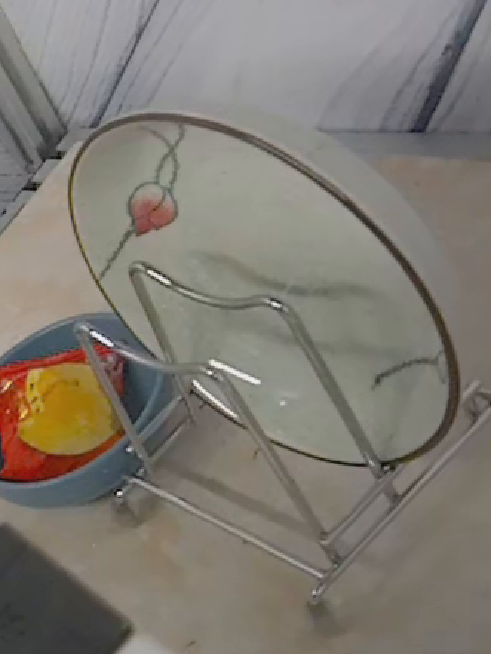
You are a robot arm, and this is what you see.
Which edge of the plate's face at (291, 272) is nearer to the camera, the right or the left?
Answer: The right edge
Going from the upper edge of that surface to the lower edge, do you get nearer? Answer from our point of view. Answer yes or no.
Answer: No
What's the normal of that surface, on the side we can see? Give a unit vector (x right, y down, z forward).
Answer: [-0.62, 0.61, -0.50]
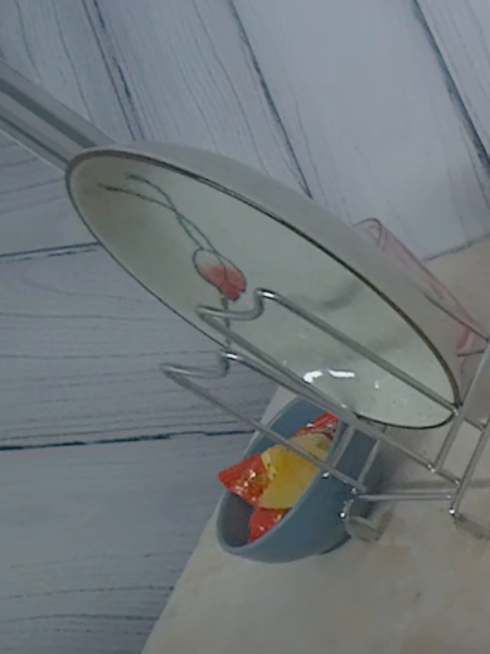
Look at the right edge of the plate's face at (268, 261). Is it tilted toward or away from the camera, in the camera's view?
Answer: Toward the camera
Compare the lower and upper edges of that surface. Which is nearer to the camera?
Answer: The upper edge
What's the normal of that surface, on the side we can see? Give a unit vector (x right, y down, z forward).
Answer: [-0.56, 0.72, -0.42]
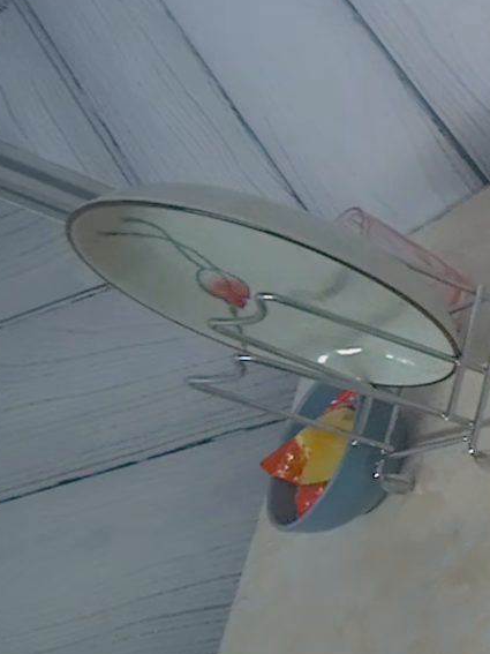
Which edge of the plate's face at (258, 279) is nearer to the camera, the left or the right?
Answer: The right edge
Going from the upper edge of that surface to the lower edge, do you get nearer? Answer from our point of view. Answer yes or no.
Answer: No
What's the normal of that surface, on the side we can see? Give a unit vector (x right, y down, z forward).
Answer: [-0.37, 0.84, -0.40]
